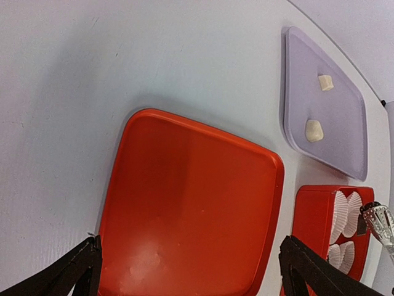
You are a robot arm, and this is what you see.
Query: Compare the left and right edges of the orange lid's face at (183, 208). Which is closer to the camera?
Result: Left.
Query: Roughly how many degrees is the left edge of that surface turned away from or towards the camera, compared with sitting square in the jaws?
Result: Towards by 24 degrees.
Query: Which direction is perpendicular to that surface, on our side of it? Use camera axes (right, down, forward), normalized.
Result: (0.43, -0.11, -0.90)
